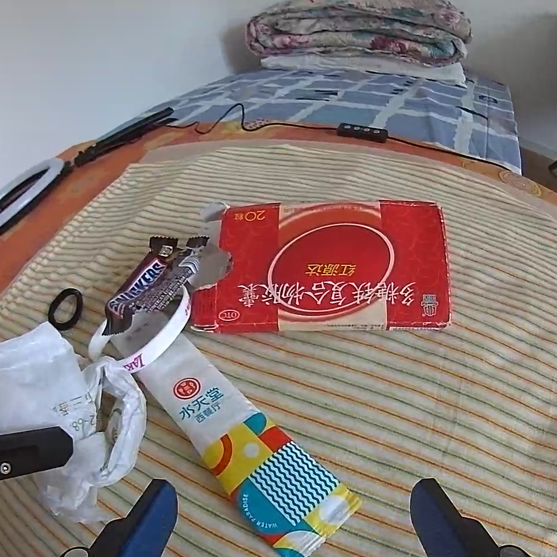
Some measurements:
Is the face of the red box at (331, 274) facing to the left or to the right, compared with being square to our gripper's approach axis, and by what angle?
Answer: 7 deg left.
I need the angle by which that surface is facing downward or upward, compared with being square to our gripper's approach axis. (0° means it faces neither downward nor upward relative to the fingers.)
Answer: 14 deg up.
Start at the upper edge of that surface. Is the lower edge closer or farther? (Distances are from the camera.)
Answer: Closer.
